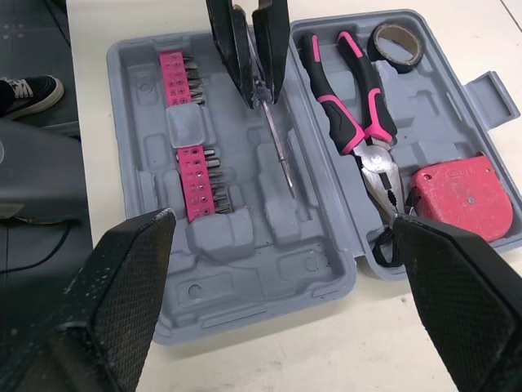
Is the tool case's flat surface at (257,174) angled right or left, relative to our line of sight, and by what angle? 4° right.
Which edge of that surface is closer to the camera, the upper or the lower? The lower edge.
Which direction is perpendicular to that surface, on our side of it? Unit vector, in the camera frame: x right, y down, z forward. x=0.08, y=-0.37, z=-0.93
